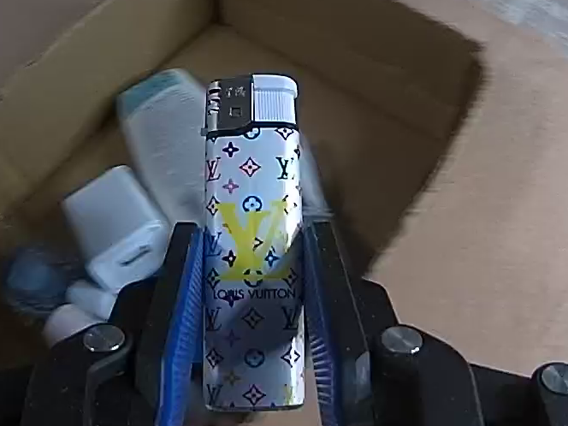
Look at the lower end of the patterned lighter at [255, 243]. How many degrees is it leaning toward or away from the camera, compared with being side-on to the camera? Toward by 5°.
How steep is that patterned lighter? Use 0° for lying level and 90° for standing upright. 17°.
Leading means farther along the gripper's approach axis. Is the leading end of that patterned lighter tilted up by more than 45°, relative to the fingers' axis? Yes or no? Yes.
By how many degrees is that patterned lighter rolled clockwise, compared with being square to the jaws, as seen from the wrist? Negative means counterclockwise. -1
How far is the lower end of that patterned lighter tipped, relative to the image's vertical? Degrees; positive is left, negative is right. -1
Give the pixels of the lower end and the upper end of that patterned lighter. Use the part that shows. [257, 411] and [252, 74]
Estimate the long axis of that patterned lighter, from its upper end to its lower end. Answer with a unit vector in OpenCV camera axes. (0.03, 0.99, -0.13)
